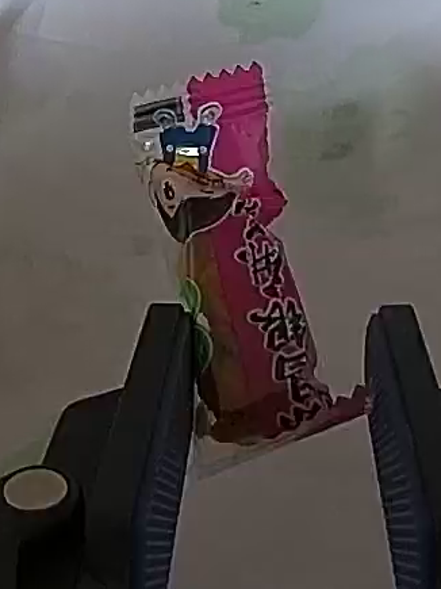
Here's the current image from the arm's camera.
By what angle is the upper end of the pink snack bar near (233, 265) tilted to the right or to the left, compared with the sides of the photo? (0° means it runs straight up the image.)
11 degrees left.
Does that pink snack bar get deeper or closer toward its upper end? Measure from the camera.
Deeper.
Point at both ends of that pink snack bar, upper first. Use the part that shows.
(196, 72) and (272, 457)
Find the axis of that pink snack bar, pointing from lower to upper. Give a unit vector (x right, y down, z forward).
x=-0.18, y=-0.94, z=0.28
